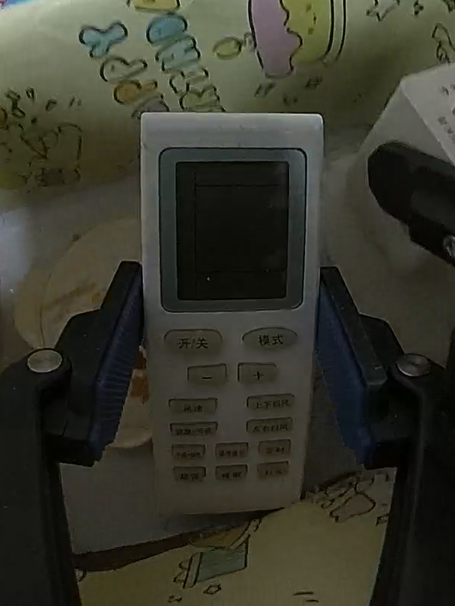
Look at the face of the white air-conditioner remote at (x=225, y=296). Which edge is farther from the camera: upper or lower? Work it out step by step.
Normal (right, down, forward): [0.06, 0.32, -0.94]
Result: the lower edge

